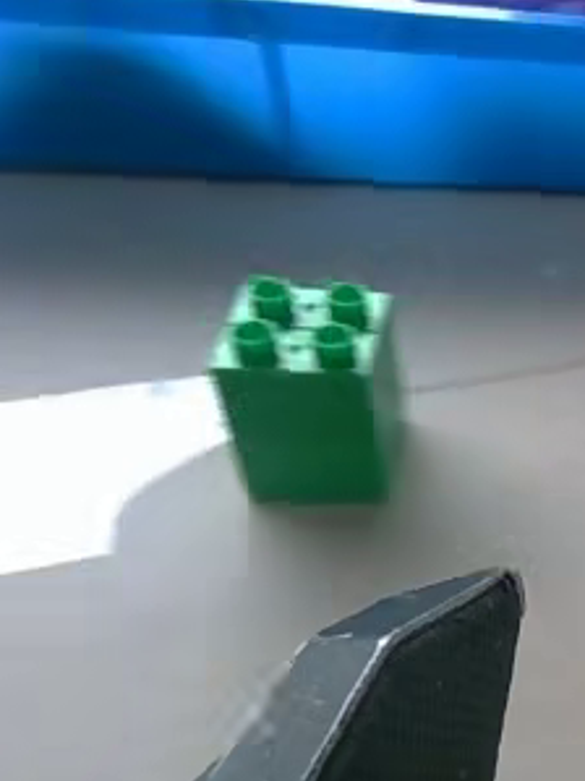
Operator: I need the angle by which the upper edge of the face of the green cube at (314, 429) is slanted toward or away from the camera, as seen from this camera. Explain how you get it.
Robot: Normal (right, down, forward): x=-0.18, y=0.63, z=-0.75
Result: toward by 42 degrees
